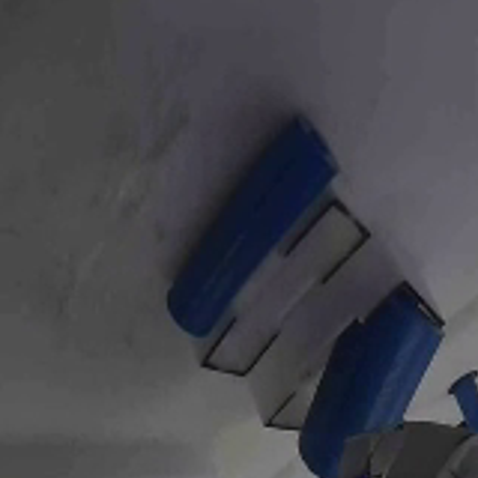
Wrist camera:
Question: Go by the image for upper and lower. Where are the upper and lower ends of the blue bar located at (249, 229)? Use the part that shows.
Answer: (324, 142) and (182, 325)

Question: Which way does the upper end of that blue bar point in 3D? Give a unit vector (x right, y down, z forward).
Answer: x=0.63, y=-0.69, z=-0.35

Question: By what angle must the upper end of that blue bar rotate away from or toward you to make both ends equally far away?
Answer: Turn it away from me by 20°

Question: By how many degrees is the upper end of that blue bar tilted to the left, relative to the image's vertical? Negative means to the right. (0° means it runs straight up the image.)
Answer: -38

